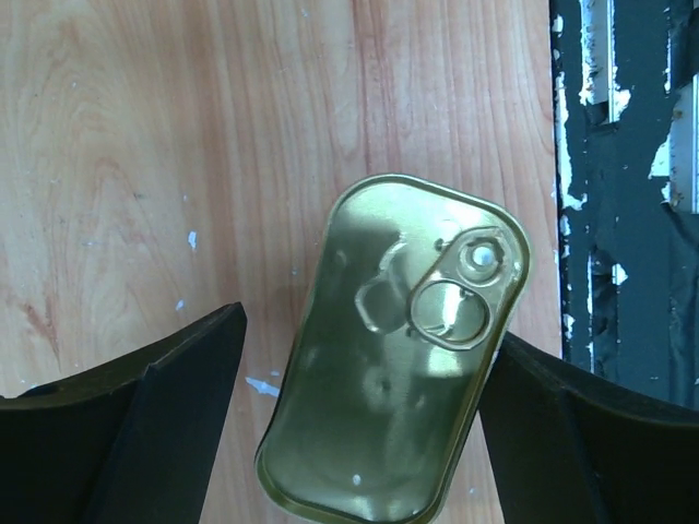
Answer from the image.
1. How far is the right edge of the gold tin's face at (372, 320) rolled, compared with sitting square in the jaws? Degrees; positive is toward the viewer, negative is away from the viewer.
6
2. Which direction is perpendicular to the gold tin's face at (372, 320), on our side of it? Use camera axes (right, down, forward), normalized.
[-0.12, 0.01, -0.99]
